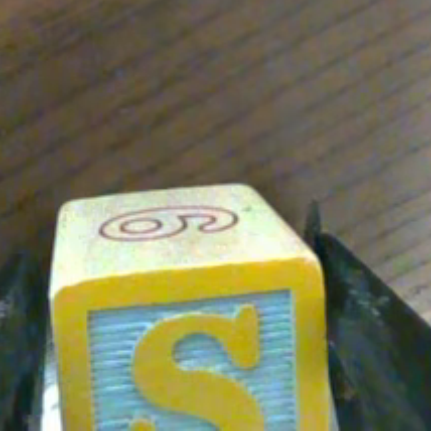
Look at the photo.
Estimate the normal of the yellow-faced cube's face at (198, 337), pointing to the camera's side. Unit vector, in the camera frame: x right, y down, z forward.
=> x=0.11, y=0.31, z=-0.95
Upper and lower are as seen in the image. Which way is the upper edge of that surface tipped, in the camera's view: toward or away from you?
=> toward
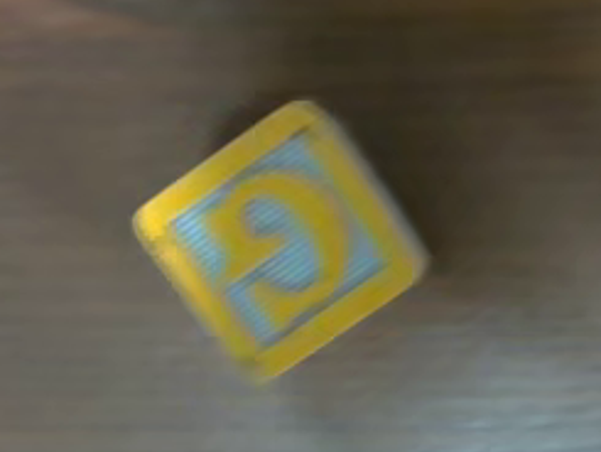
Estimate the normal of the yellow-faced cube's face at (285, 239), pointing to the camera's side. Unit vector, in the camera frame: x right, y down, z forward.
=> x=-0.19, y=0.01, z=-0.98
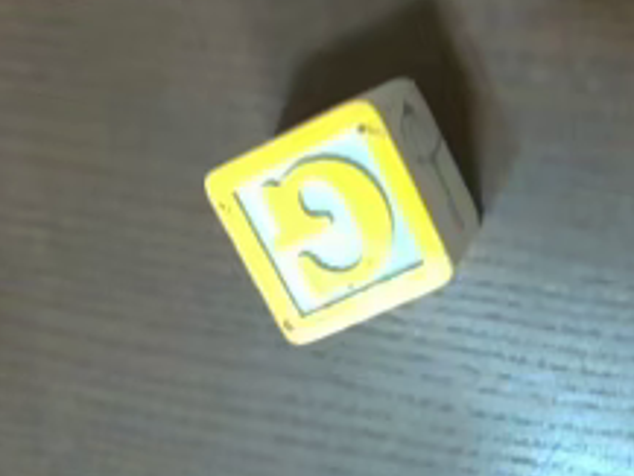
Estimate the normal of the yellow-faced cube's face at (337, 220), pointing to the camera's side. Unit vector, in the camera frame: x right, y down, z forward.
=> x=-0.29, y=0.25, z=-0.92
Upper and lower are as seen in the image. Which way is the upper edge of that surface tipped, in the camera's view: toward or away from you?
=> toward
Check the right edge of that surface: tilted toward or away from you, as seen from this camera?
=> toward
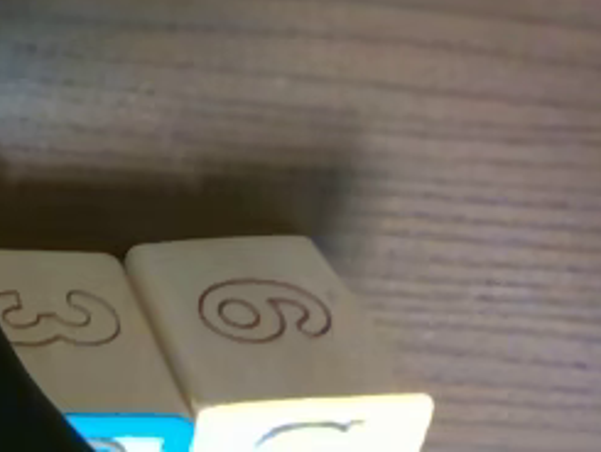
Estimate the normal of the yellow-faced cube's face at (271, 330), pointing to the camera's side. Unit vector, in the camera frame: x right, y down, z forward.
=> x=0.25, y=-0.78, z=-0.58
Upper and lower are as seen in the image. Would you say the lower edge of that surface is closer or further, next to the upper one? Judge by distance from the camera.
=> closer
